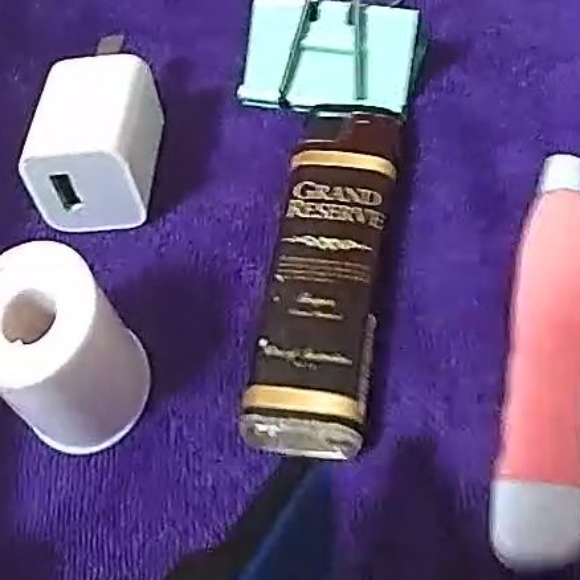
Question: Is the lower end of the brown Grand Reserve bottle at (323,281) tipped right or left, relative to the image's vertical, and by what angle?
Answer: 9 degrees left

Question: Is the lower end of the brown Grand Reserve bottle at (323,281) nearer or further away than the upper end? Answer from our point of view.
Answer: nearer

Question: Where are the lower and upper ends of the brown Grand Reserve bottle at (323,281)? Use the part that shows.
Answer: (300,457) and (355,106)

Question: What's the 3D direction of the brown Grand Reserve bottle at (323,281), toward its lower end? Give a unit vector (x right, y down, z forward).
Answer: [-0.16, 0.86, -0.49]

